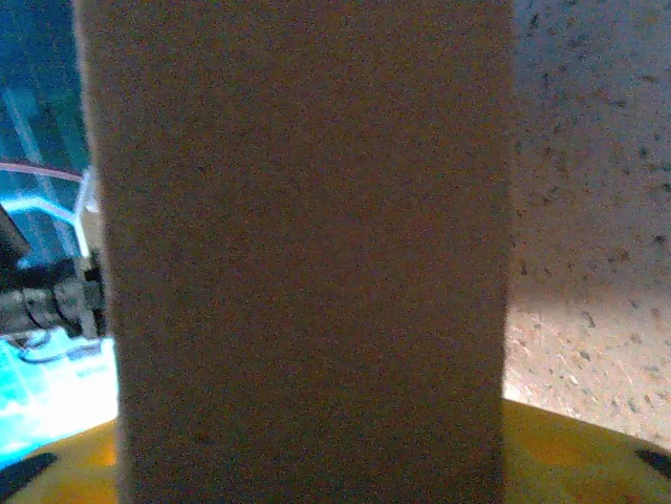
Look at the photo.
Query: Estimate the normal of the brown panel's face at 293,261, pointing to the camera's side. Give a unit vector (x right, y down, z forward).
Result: x=0.12, y=0.14, z=-0.98
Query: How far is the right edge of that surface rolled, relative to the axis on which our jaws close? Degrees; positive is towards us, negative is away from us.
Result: -7
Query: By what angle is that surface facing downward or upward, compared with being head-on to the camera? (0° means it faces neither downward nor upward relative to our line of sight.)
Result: 9 degrees down
